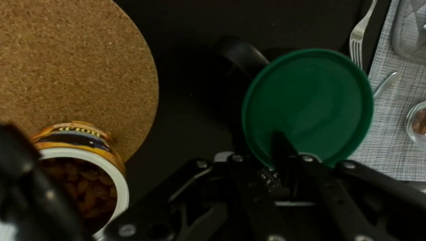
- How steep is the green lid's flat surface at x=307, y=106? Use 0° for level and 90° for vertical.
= 16°
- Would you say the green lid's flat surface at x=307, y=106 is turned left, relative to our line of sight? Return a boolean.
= False
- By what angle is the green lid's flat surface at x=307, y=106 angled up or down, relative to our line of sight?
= 19° down
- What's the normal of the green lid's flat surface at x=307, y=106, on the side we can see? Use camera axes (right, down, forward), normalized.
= (0.12, 0.34, -0.93)
